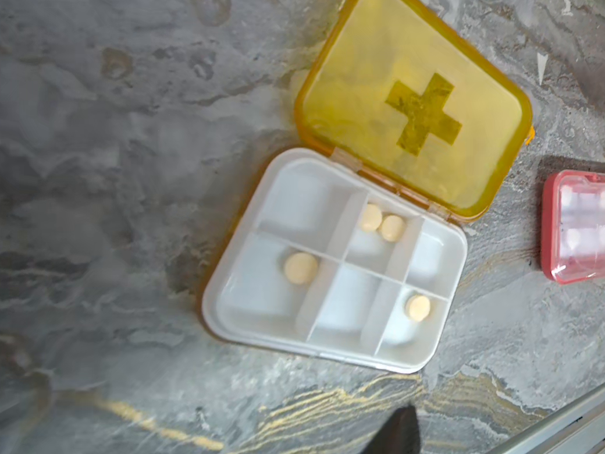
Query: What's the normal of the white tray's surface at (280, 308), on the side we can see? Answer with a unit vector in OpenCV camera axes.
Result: (0.25, -0.03, -0.97)
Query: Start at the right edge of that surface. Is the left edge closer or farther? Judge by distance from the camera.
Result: closer
